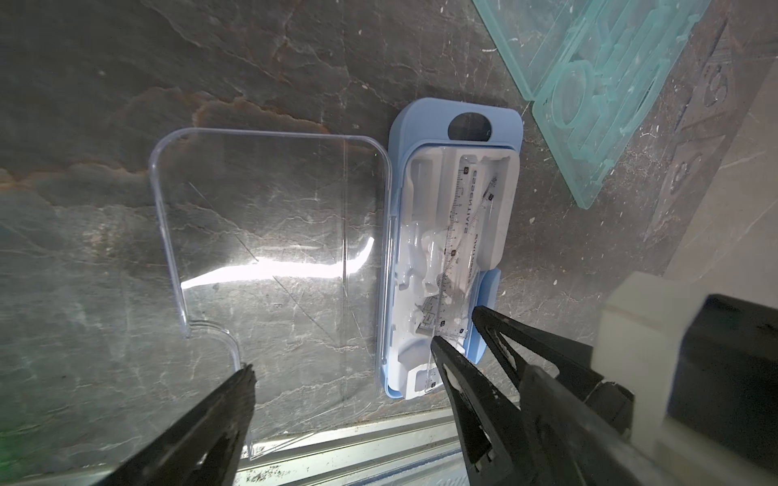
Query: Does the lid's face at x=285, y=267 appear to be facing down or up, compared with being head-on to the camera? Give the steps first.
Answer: Normal (right, down, forward): [0.50, 0.35, -0.79]
Result: down
